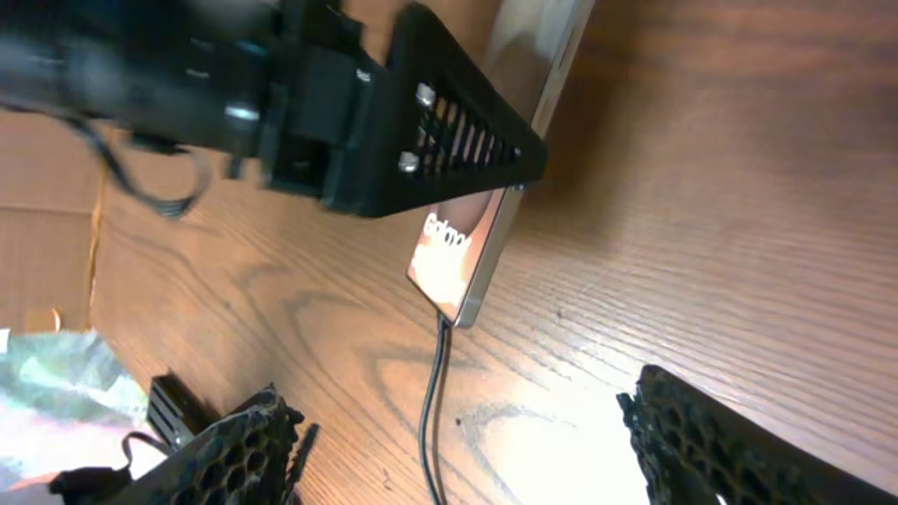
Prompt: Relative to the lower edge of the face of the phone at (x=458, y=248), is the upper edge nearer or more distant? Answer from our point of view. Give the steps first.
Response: Normal (right, down, forward): (-0.75, -0.09, -0.65)
Result: more distant

